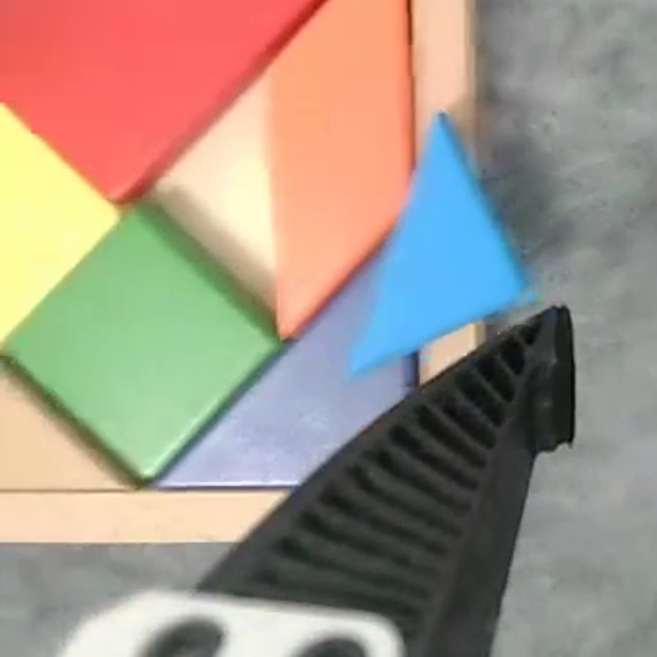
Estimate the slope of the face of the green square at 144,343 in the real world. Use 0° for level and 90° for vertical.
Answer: 0°.
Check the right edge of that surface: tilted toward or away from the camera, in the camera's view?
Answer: Toward.
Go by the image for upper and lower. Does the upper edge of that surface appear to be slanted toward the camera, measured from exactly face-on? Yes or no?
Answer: Yes.
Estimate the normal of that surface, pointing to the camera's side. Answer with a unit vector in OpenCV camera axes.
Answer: (-0.32, 0.19, -0.93)
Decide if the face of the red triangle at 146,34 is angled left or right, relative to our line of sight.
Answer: Left.
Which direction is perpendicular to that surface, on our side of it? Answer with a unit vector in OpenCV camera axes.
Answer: (-0.32, 0.21, -0.92)
